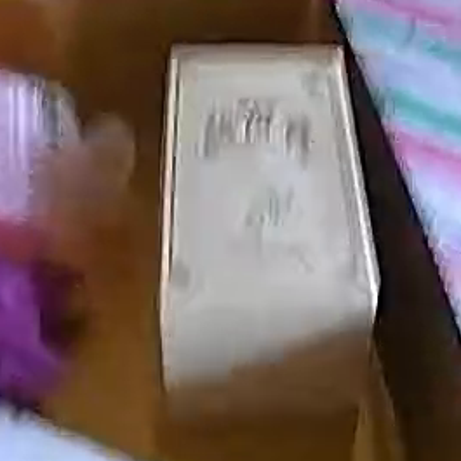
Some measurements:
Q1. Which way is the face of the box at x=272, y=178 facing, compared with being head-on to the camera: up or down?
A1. Up.

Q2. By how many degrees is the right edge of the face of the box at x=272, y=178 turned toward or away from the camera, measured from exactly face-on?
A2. 5 degrees away from the camera.

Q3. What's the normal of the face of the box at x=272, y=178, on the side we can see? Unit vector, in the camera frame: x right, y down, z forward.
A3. x=0.03, y=-0.71, z=-0.71

